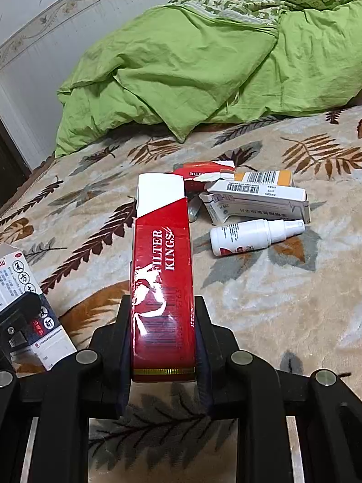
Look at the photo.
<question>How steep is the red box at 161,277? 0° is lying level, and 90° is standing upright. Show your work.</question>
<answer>Ends: upper 163,173; lower 159,381
Axis, lower to upper (right, down, forward): (-0.02, -0.87, 0.50)
Up: (-0.30, -0.73, -0.62)
Result: 19°</answer>
